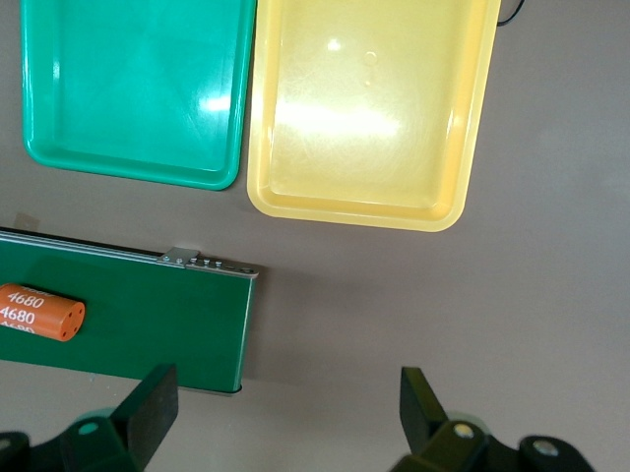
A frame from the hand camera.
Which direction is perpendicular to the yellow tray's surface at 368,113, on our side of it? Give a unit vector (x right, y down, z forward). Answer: (0.01, 0.21, -0.98)
